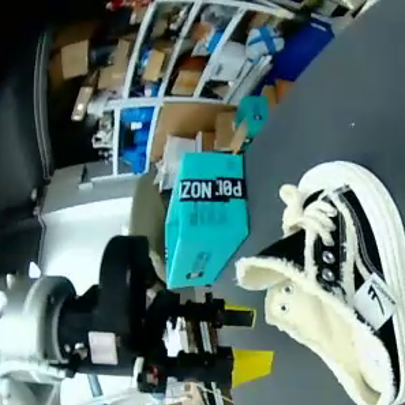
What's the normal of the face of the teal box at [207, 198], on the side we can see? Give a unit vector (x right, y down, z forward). [0.21, -0.52, -0.83]
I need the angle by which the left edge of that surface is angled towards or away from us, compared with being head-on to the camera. 16 deg towards us
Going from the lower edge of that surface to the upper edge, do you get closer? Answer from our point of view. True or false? false
